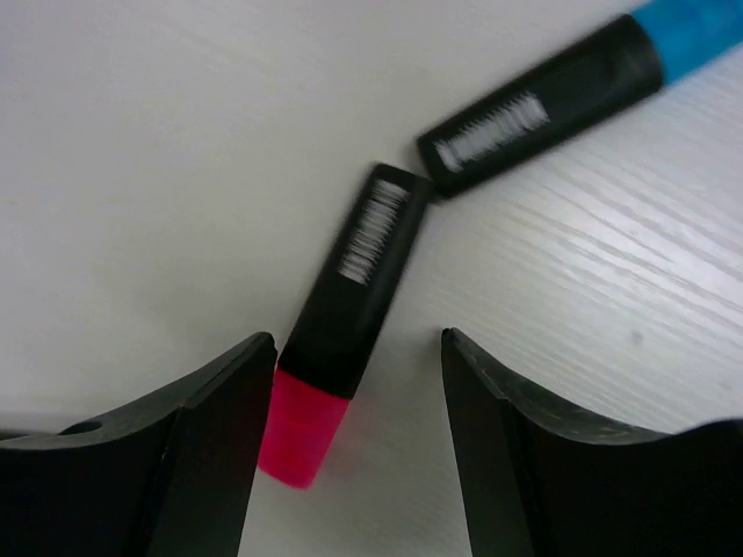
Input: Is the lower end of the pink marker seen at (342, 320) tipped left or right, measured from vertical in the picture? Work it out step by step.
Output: Ends: lower (275, 479); upper (404, 170)
Result: Left
